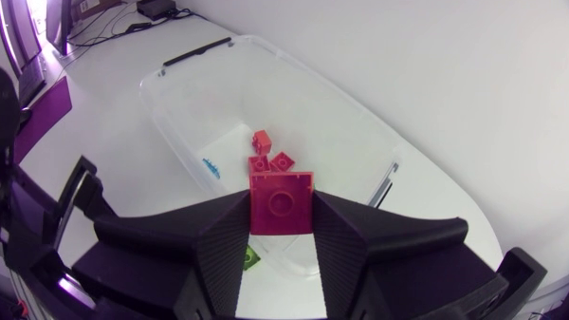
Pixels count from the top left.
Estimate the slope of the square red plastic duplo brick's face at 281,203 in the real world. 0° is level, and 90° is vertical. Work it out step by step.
Normal (right, down, forward): x=0.02, y=0.03, z=-1.00
Up: x=0.16, y=-0.51, z=-0.85
Result: 33°

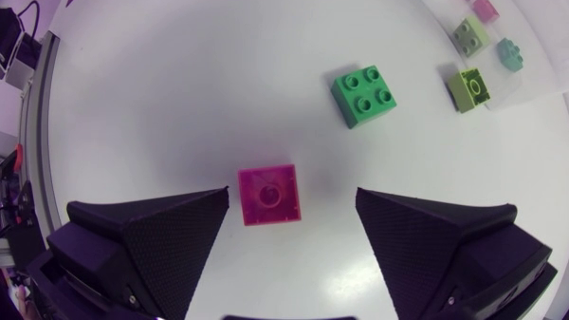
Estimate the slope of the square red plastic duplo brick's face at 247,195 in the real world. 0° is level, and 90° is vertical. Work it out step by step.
Normal (right, down, forward): x=-0.05, y=-0.13, z=-0.99
Up: x=-0.04, y=-0.09, z=-1.00
Result: 3°

